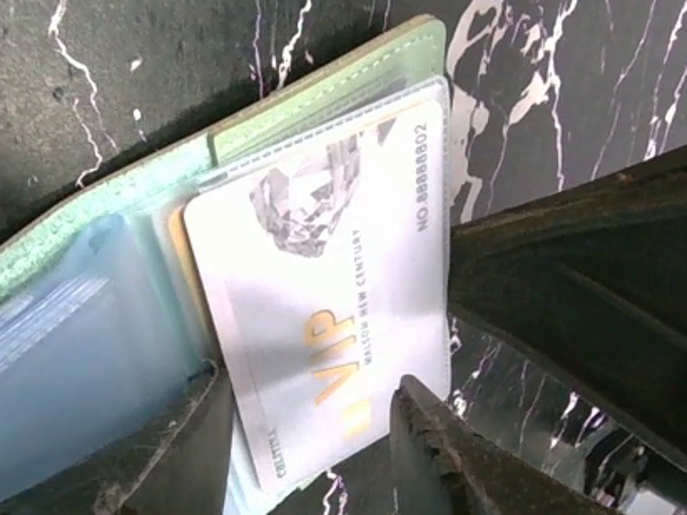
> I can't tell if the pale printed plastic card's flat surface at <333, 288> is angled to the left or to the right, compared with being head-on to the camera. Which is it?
right
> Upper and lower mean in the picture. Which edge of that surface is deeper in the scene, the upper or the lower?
lower
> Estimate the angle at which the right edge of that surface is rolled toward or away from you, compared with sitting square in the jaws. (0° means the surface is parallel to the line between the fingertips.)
33° away
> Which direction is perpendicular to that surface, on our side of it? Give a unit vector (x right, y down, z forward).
x=0.57, y=0.43, z=-0.70
